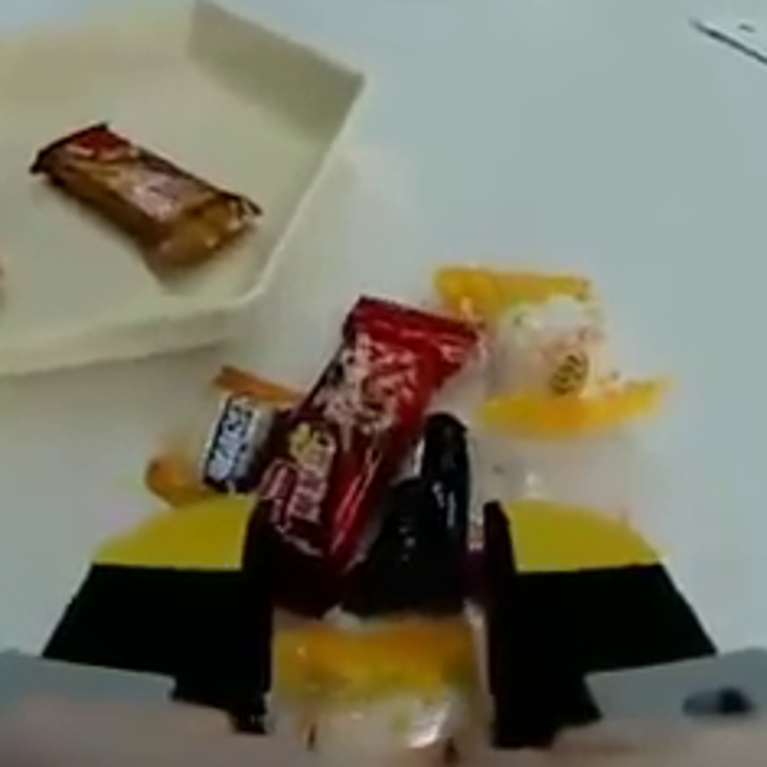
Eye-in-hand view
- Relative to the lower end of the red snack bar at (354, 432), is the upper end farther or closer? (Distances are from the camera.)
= farther
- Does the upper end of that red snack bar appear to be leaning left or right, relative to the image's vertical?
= right
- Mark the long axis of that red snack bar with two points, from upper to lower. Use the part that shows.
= (423, 301) and (284, 561)
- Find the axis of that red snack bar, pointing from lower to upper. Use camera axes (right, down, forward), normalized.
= [0.37, -0.72, 0.59]
